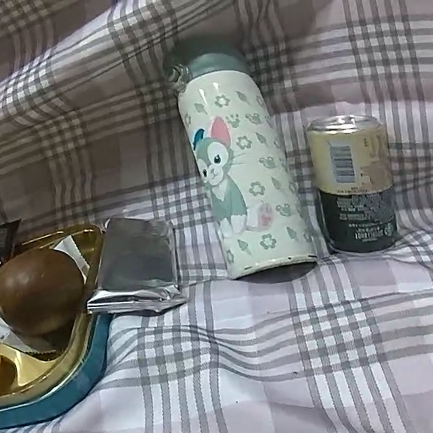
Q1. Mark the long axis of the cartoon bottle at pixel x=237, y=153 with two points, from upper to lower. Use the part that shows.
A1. x=192, y=38 and x=273, y=273

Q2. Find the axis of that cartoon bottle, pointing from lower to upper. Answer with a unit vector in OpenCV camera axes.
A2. x=-0.25, y=-0.93, z=0.26

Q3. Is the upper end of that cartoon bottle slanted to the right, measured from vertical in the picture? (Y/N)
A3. N

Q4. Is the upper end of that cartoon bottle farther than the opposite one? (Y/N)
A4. Y

